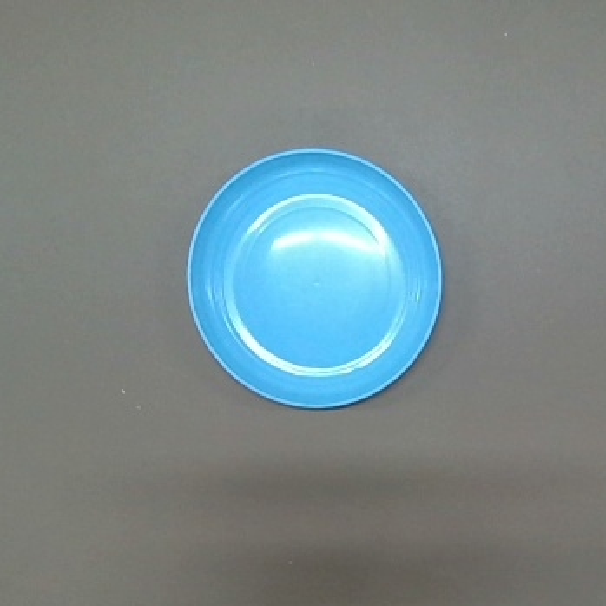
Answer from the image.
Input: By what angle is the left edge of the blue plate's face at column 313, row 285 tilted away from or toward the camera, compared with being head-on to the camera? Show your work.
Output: Normal (right, down, forward): (-0.10, -0.03, -0.99)
Result: away by 5°
